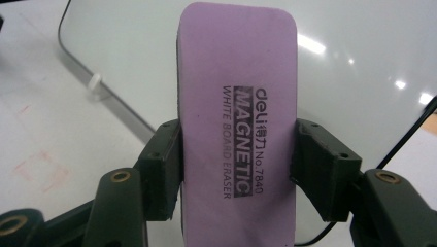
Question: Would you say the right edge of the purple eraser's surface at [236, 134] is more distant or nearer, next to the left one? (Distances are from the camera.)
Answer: More distant

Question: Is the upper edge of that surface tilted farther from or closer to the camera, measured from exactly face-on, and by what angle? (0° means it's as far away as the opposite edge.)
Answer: Closer to the camera by 6 deg

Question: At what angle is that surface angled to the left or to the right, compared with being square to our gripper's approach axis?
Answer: To the right by 6 deg

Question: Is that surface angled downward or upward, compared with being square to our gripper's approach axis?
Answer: Upward

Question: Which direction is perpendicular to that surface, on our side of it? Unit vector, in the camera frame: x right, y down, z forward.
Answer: x=0.11, y=0.06, z=-0.99

